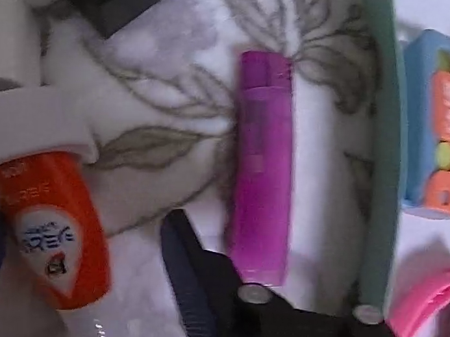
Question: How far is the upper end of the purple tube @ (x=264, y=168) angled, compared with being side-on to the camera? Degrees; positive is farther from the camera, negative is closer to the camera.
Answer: 6

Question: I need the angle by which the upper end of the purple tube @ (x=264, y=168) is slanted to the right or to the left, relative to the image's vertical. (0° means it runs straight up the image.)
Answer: to the right by 4°

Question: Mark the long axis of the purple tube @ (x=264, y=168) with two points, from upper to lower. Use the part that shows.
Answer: (x=265, y=49) and (x=251, y=285)

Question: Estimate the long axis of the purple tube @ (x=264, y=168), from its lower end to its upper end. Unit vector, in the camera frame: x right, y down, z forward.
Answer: [0.07, -0.99, 0.10]

